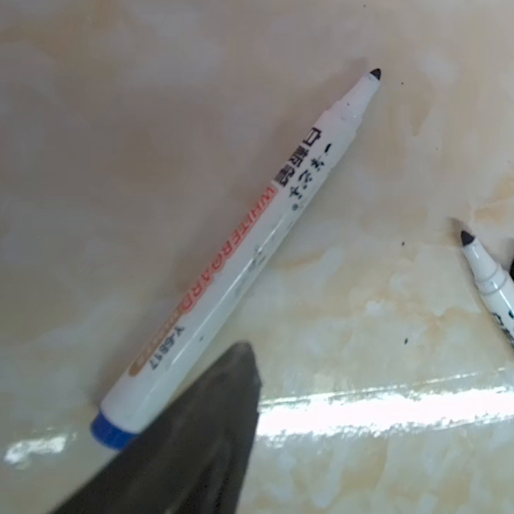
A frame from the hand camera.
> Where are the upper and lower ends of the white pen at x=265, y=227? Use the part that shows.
x=380, y=70 and x=105, y=445
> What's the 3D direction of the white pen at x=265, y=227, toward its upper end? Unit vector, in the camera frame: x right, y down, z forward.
x=0.58, y=-0.81, z=-0.08
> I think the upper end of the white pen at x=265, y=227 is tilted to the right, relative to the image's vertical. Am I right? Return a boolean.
true
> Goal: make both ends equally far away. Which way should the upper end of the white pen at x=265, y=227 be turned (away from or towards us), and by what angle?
turn it away from us by 2 degrees
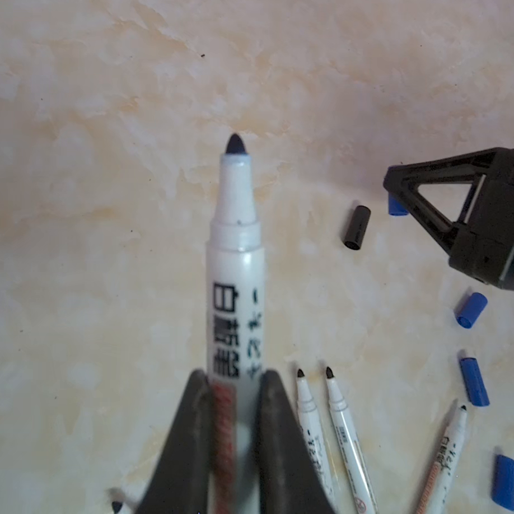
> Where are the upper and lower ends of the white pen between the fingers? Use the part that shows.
x=234, y=134 and x=235, y=513
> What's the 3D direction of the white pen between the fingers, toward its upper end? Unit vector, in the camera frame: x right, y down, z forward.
x=0.00, y=-0.98, z=-0.21
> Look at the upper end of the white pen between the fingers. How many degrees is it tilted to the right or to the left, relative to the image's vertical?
0 degrees
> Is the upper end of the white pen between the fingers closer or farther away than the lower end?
closer
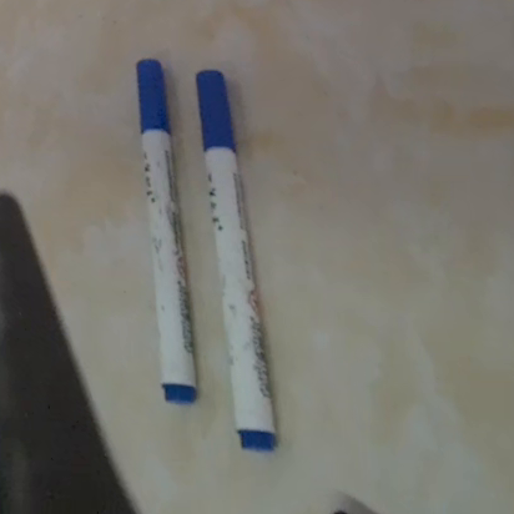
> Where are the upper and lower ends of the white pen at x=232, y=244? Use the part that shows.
x=209, y=70 and x=259, y=450
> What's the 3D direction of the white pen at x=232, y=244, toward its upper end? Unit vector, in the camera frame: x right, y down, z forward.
x=-0.07, y=-0.97, z=0.24
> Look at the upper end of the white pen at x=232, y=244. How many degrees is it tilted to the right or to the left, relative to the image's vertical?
to the left by 8 degrees
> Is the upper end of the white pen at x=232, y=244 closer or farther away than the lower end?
farther away
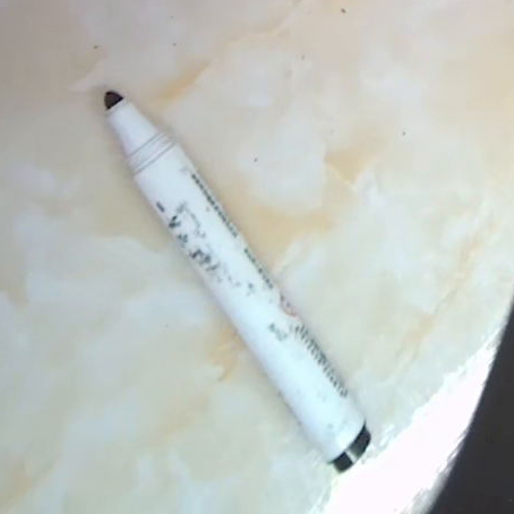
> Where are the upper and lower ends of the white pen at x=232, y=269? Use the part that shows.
x=110, y=89 and x=360, y=458
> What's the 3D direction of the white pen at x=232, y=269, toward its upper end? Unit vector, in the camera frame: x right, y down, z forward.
x=-0.61, y=-0.78, z=-0.13
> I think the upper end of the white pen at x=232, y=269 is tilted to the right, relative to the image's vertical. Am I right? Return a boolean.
false
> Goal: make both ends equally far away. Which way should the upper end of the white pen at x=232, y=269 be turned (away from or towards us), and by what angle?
turn it away from us by 7 degrees
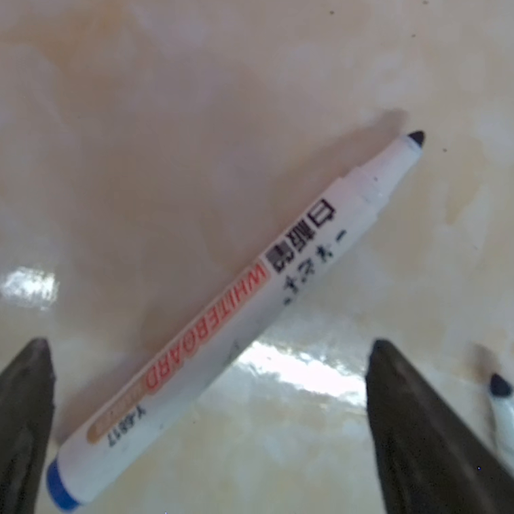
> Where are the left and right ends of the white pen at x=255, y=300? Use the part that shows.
x=52, y=499 and x=423, y=133
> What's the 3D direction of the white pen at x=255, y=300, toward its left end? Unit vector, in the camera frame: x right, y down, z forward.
x=-0.75, y=0.66, z=0.06
